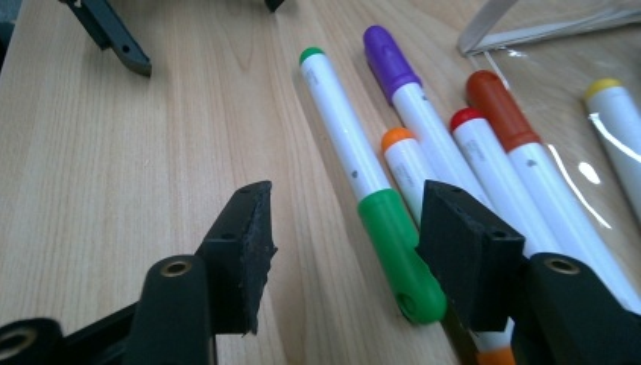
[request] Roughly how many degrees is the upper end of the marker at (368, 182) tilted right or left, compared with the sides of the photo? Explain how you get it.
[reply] Ends: upper (309, 48); lower (430, 323)
Result: 24 degrees left
